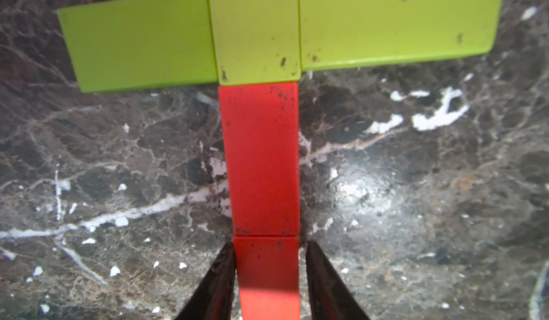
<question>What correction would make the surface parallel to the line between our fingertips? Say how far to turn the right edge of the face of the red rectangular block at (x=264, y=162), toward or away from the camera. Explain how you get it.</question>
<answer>Normal (right, down, forward): (-0.05, 0.32, -0.95)
Line between the fingertips: (1.00, -0.01, 0.02)
Result: Turn it away from the camera by 4 degrees</answer>
